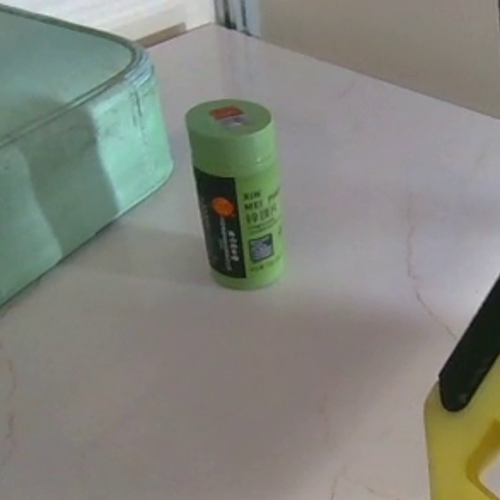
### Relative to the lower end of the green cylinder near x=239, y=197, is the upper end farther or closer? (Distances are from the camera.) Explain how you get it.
Ends: upper x=225, y=100; lower x=252, y=287
Axis, lower to upper (right, down, forward): (-0.10, -0.84, -0.53)
Result: Closer

